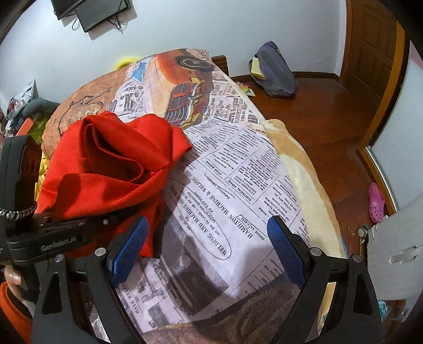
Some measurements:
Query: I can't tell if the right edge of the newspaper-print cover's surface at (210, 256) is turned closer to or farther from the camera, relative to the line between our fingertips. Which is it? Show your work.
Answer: Normal (right, down, forward): x=-0.24, y=-0.57, z=-0.79
Line between the fingertips: x=1.00, y=0.00, z=0.04
Result: Closer to the camera.
